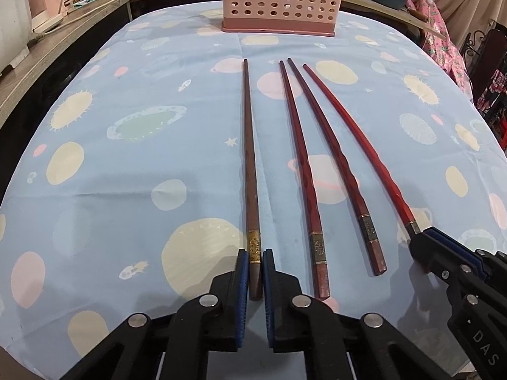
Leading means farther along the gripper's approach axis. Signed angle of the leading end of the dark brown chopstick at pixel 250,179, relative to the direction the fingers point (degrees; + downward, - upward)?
-45
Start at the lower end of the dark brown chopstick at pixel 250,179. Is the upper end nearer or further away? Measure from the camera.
Further away.
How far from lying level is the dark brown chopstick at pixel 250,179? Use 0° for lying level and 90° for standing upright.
1°.
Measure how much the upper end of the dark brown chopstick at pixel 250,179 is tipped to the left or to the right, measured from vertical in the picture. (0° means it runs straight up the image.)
To the left by 3°.
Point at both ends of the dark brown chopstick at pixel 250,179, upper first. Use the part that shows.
245,59 and 256,300
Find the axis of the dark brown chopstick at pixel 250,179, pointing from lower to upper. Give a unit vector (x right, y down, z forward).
[-0.05, -0.85, 0.52]
